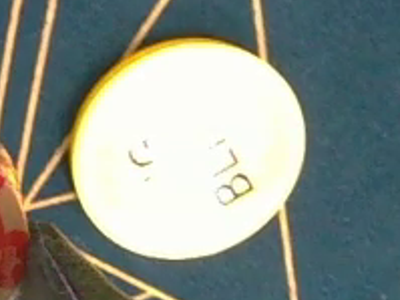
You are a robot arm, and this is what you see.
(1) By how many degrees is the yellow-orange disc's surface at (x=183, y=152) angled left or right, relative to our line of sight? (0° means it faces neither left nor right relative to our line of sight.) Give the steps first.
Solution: Normal (right, down, forward): [0.30, 0.37, -0.88]
Result: Right by 18 degrees.
